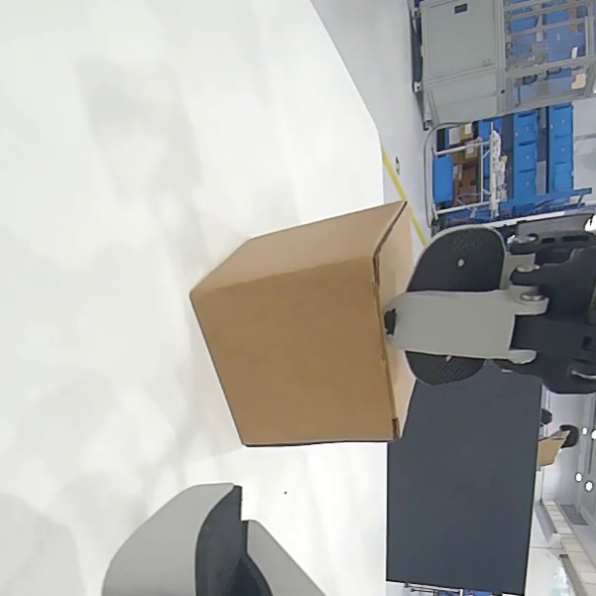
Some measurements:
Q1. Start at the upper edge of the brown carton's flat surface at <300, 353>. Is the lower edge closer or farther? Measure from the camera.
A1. Farther.

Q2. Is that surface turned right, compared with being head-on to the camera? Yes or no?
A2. No.

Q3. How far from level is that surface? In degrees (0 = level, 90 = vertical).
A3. 90°.

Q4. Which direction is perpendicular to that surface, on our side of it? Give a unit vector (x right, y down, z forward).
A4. [-0.27, 0.33, -0.90]

